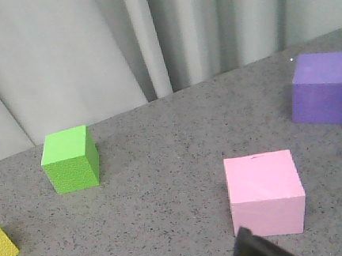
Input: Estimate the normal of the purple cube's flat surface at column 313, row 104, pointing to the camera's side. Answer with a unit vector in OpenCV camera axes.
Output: [-0.29, 0.68, -0.68]
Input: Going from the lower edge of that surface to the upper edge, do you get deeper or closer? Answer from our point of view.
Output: closer
